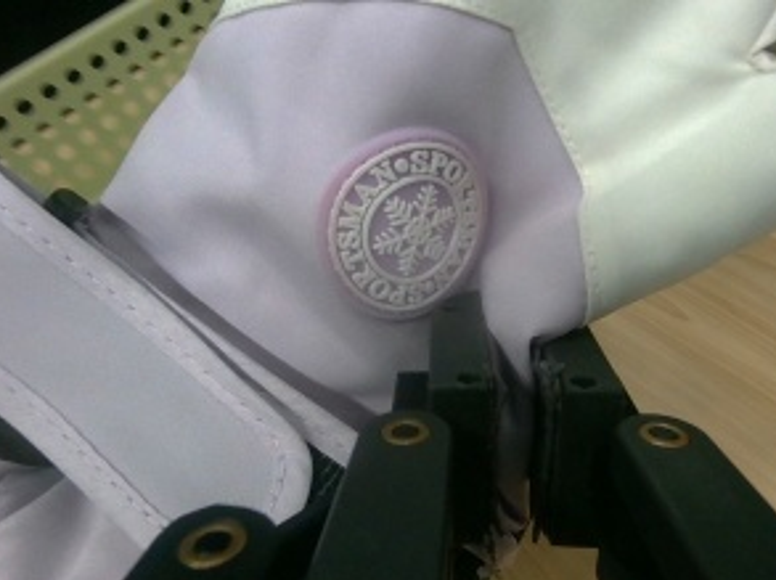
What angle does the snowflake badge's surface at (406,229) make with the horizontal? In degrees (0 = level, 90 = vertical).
61°
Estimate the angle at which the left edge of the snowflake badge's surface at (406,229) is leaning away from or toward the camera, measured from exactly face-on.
8° toward the camera
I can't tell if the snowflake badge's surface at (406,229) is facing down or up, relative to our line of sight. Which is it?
down
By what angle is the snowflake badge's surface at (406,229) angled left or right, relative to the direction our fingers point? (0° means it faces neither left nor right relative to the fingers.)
11° right
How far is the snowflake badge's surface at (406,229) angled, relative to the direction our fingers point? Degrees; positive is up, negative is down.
-11
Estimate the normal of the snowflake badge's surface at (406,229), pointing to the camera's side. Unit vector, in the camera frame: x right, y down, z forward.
x=0.10, y=0.44, z=-0.89
